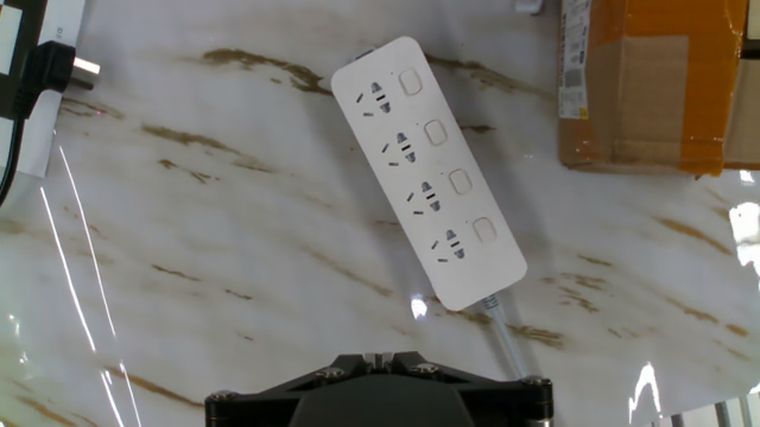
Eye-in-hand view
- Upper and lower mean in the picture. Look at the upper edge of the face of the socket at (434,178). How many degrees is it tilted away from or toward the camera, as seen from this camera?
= Toward by 1°
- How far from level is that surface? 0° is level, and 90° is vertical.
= 0°
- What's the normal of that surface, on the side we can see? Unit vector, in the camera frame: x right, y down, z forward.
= x=0.01, y=0.09, z=-1.00
